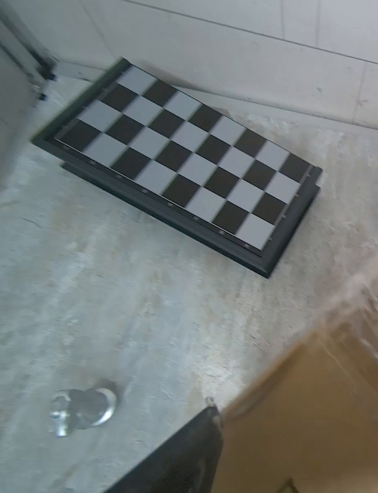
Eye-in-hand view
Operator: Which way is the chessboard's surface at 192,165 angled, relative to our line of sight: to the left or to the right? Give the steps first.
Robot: Normal (right, down, forward): x=-0.32, y=-0.34, z=-0.88
Result: Left.
